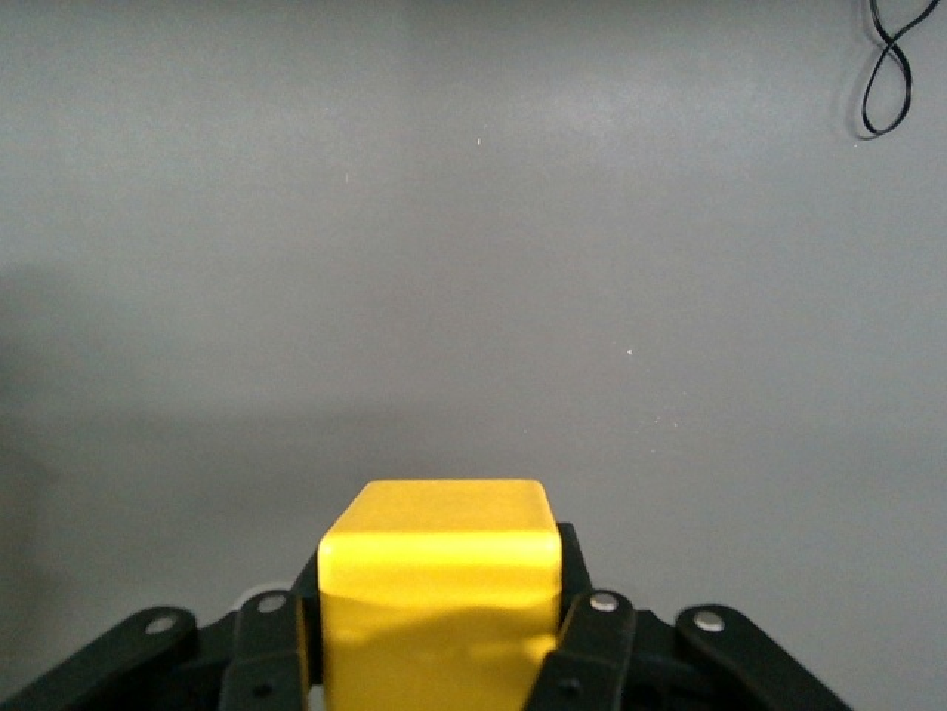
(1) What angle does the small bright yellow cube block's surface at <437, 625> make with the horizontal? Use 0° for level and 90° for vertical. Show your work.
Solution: Normal (right, down, forward): x=-0.03, y=0.12, z=-0.99
Up: x=-0.04, y=0.21, z=-0.98
Result: 5°
